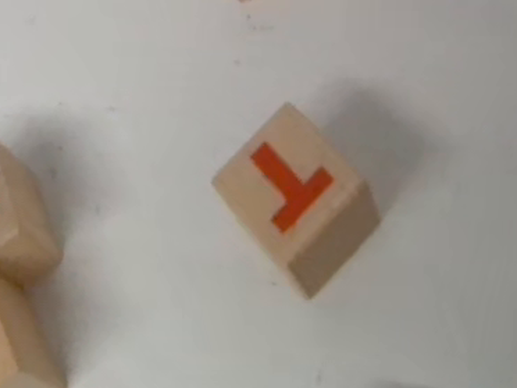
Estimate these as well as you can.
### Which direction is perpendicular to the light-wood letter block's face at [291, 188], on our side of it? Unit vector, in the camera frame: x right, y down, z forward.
[-0.23, -0.33, -0.92]

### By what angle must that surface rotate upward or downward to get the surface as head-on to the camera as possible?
Turn it down by 20 deg

